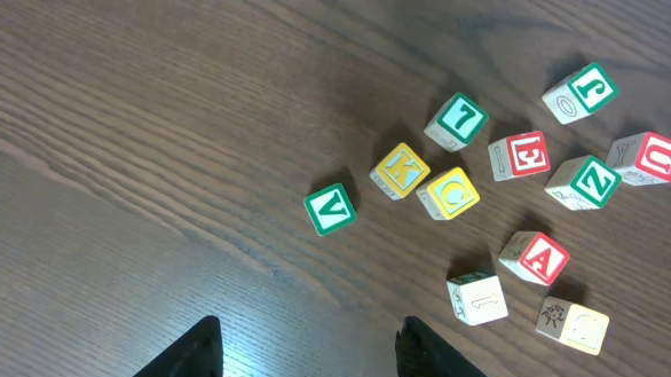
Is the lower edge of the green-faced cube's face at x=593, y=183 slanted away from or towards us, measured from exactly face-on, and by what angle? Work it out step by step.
Normal (right, down, forward): [0.05, -0.10, -0.99]
Result: Towards us by 7°
